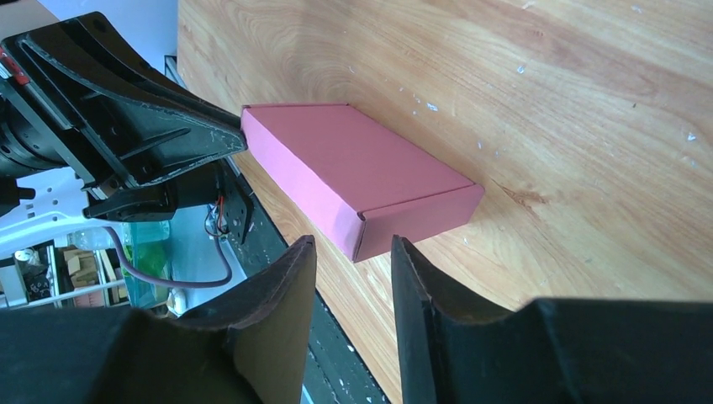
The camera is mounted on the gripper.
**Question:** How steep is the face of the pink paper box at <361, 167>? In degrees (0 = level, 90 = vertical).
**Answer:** 87 deg

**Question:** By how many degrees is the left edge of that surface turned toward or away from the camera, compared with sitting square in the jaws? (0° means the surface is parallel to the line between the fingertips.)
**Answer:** 12 deg toward the camera

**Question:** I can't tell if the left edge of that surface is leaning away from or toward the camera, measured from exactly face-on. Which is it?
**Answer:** Toward the camera

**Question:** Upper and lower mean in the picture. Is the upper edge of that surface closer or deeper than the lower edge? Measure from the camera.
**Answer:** Deeper

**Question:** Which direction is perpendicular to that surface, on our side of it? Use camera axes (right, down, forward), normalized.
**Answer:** x=0.19, y=-0.83, z=-0.52

